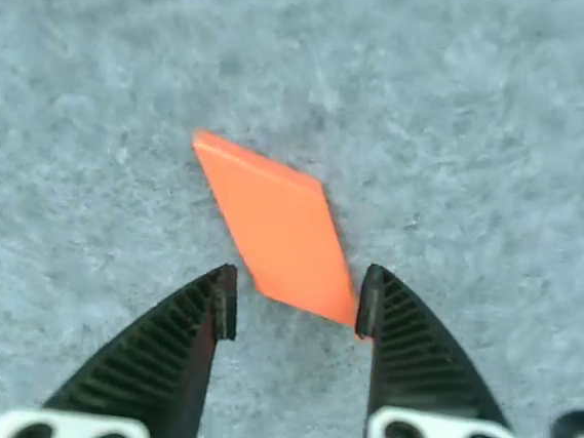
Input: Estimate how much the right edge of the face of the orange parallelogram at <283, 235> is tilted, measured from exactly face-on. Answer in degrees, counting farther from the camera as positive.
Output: -2
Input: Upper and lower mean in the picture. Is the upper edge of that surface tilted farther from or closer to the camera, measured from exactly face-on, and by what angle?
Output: closer to the camera by 33 deg
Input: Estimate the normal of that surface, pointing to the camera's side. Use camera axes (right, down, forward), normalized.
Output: x=-0.01, y=0.51, z=-0.86
